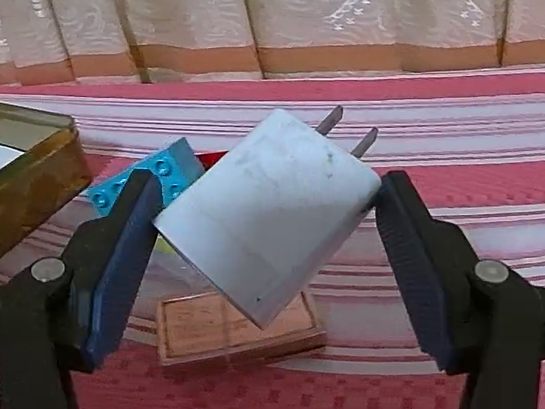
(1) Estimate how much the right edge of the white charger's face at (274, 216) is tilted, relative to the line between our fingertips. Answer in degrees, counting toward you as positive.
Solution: 1
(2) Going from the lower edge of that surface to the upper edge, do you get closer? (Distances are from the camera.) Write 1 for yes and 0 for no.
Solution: 0
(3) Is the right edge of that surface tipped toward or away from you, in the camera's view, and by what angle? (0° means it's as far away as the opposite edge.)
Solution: 0 degrees
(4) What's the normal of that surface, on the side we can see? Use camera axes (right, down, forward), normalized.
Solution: [-0.01, -0.33, -0.94]
